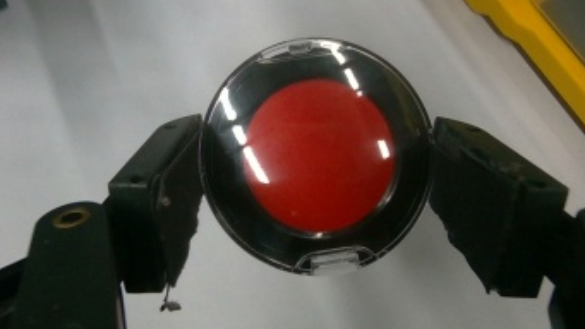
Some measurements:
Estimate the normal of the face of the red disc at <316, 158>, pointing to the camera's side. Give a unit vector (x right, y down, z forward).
(0.02, 0.05, -1.00)

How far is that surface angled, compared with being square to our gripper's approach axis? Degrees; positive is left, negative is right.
1

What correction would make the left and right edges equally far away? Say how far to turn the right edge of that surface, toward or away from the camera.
Turn it toward the camera by 5°.

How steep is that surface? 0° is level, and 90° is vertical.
14°.

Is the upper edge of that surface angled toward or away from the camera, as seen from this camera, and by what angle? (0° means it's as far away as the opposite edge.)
Toward the camera by 2°.

